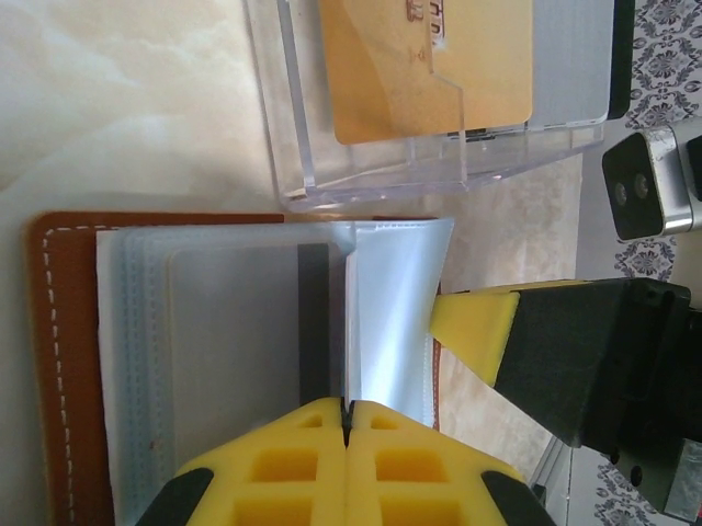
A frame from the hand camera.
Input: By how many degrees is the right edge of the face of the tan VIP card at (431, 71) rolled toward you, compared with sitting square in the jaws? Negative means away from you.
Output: 7
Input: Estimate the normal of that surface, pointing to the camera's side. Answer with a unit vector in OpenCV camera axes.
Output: [-0.12, 0.28, -0.95]
